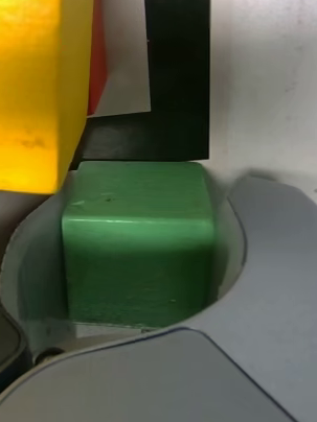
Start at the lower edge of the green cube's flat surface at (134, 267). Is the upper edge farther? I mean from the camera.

no

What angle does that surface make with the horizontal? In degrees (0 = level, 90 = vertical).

2°

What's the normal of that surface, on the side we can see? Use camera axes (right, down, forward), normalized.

[0.03, 0.45, -0.89]

